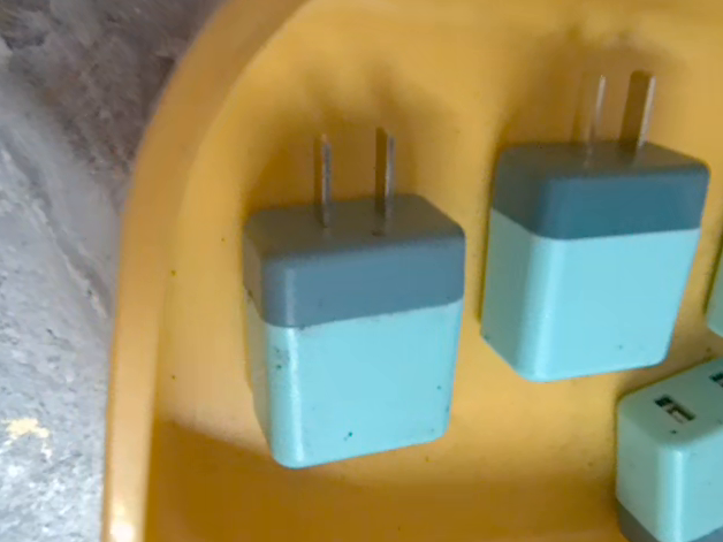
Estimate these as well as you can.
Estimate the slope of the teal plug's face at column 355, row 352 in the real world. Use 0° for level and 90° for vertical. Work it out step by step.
Normal (right, down, forward): x=0.33, y=0.35, z=-0.88
Up: x=0.34, y=0.35, z=-0.87
Result: 1°
